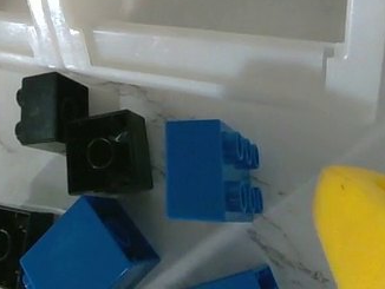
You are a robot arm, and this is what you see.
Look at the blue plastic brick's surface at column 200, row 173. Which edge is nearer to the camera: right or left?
The right edge
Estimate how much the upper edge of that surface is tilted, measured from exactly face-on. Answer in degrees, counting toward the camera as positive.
-4
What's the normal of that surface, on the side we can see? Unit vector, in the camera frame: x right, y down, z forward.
[-0.27, -0.11, -0.96]
